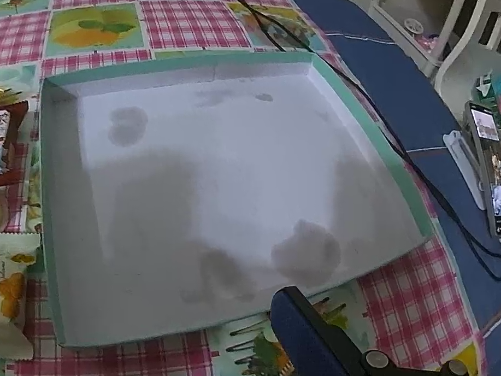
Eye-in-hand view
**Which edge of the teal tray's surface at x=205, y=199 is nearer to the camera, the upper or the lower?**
Lower

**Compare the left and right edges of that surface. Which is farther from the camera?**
Right

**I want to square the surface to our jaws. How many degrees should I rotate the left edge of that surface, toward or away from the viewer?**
Turn it toward the viewer by 2 degrees

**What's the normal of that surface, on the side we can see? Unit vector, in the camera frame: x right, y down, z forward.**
[0.26, -0.55, -0.79]

